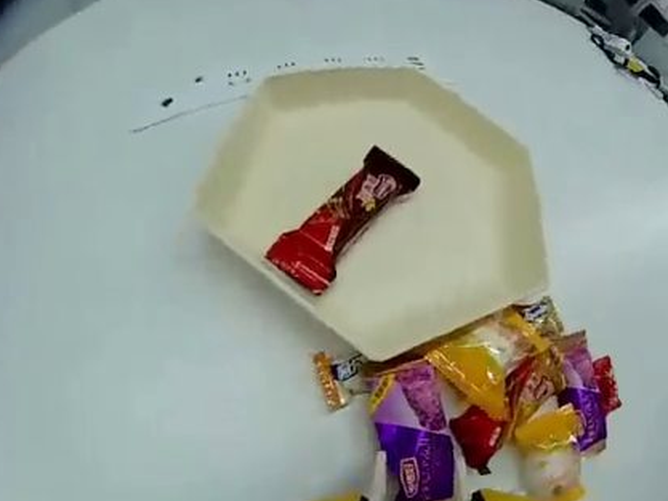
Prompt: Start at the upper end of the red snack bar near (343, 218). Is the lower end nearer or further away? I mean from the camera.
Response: nearer

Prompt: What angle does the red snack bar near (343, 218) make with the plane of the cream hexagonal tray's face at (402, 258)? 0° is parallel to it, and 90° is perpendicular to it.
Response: 2 degrees

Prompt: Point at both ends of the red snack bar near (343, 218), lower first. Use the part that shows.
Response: (290, 279) and (401, 161)

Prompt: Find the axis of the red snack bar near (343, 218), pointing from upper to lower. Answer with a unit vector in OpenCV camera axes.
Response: [-0.60, 0.70, -0.40]

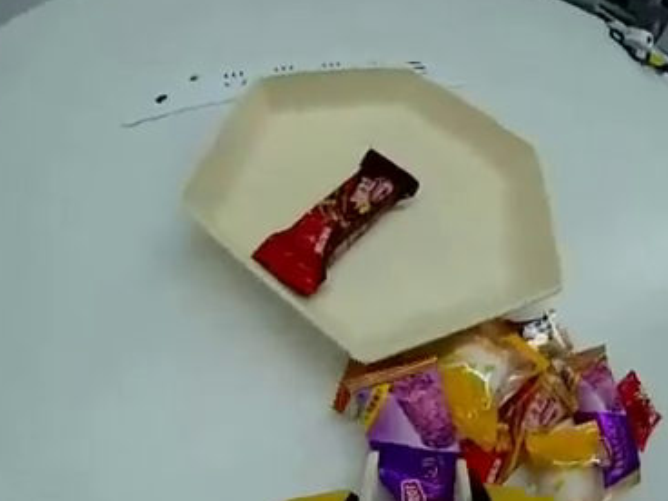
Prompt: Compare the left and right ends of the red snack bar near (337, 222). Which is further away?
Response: right

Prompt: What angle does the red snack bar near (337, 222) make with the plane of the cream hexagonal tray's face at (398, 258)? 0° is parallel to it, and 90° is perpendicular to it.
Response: 2 degrees

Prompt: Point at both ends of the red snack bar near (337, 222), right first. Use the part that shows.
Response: (402, 164) and (275, 282)

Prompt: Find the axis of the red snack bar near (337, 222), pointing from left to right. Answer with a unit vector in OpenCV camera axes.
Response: [0.63, -0.63, 0.45]

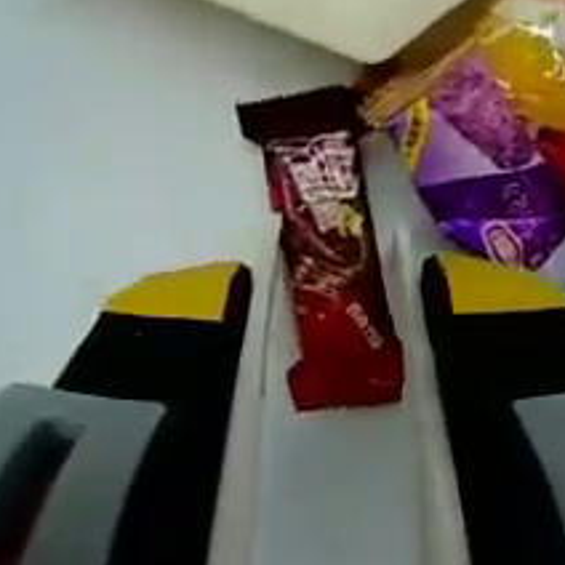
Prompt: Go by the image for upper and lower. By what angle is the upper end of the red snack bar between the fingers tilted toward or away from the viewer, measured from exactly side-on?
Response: 3 degrees toward

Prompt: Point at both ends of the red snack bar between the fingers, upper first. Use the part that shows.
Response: (300, 92) and (362, 407)

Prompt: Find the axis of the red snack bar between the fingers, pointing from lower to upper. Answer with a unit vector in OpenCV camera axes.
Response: [-0.17, -0.98, -0.09]

